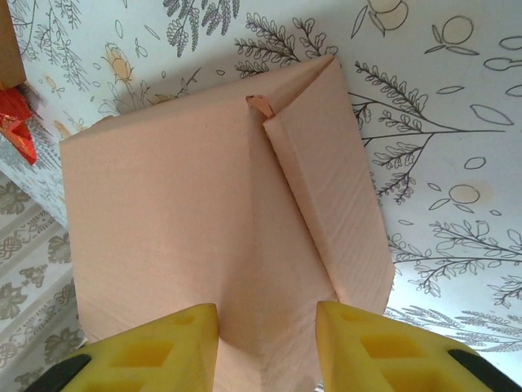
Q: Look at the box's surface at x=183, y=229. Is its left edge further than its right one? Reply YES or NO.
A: YES
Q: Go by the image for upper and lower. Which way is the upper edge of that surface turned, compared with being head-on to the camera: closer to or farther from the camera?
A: closer to the camera
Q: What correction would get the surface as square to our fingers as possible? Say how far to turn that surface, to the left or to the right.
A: turn it 42 degrees to the right
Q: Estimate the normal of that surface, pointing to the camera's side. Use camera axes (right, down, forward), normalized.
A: (-0.66, 0.14, -0.73)
